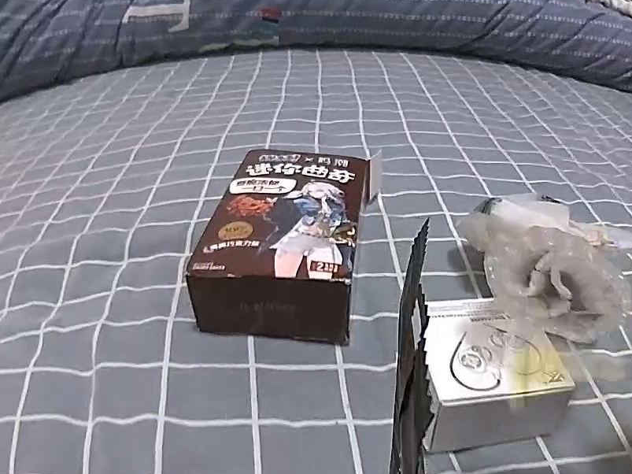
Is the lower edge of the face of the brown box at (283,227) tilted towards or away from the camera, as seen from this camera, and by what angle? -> Towards by 56°
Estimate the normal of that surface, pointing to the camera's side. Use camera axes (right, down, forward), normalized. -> x=0.01, y=-0.82, z=-0.58
